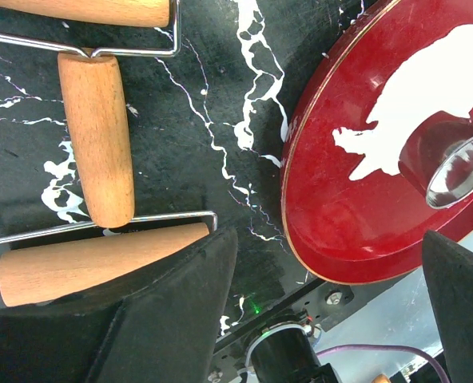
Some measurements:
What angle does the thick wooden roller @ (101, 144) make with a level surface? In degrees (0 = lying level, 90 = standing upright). 2 degrees.
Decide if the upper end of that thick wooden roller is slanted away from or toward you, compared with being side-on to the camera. Toward.
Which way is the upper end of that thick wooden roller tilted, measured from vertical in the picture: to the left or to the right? Left.
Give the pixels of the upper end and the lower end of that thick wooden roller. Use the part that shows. (86, 54) and (114, 227)
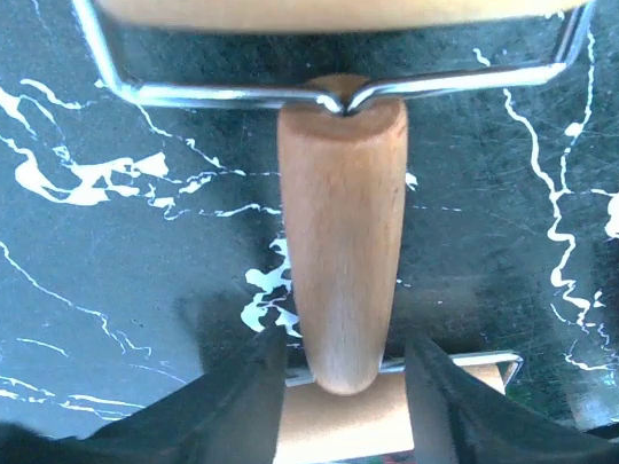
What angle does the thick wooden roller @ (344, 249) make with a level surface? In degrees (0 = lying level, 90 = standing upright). 1 degree.
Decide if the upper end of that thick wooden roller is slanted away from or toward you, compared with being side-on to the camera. Toward.
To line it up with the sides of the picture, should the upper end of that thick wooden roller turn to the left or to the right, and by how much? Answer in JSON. {"turn": "right", "degrees": 1}
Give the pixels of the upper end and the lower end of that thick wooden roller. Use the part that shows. (342, 100) and (345, 394)
